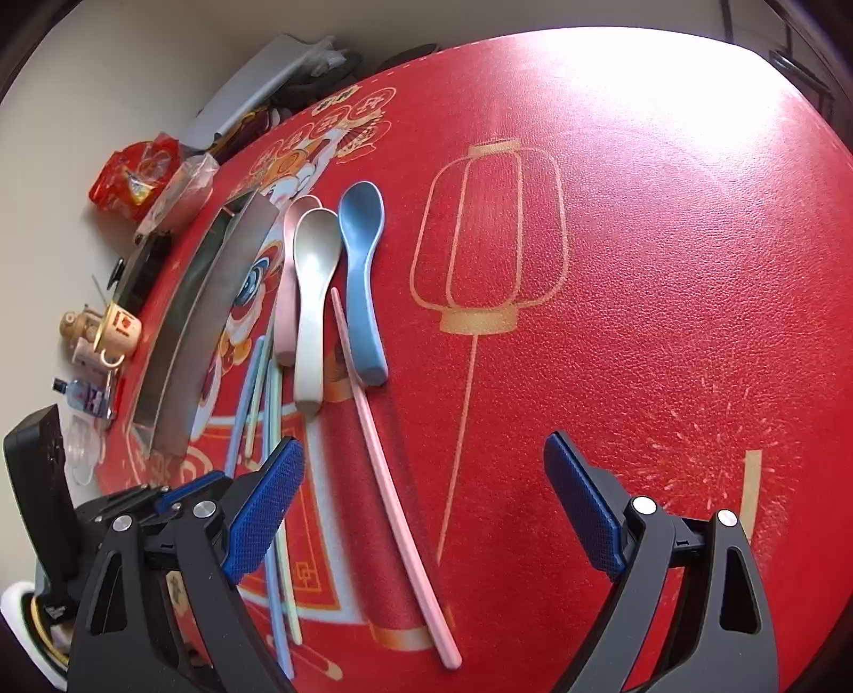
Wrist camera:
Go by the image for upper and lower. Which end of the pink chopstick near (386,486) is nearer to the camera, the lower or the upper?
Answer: Lower.
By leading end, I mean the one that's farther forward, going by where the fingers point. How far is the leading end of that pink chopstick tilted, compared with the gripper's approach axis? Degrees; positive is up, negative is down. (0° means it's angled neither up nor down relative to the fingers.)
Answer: 42
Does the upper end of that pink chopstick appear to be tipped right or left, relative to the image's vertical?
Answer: Left.
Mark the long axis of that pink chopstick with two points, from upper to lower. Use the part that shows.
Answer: (333,293) and (456,669)
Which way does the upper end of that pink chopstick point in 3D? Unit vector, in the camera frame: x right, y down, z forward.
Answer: [-0.33, -0.78, 0.54]
